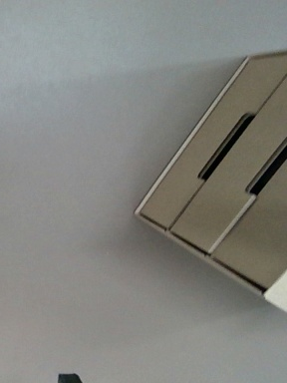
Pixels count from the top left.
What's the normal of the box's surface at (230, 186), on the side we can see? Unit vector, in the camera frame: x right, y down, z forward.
[-0.72, -0.49, -0.49]
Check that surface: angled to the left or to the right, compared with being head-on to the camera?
to the left
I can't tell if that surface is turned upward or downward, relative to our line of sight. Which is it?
upward
